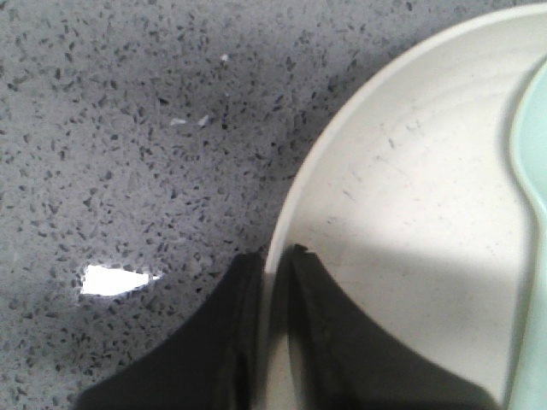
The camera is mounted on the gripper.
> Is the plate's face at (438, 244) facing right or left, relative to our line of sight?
right
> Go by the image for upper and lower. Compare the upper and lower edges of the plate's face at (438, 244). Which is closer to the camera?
the upper edge
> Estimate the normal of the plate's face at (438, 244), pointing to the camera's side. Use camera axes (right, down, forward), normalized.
[0.10, 0.09, -0.99]
